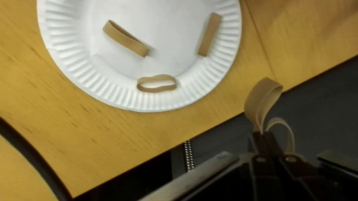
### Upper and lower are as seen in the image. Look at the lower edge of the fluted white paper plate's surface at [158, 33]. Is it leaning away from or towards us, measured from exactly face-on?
Away

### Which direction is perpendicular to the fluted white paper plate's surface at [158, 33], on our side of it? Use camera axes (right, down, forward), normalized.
(0.05, 0.56, -0.83)

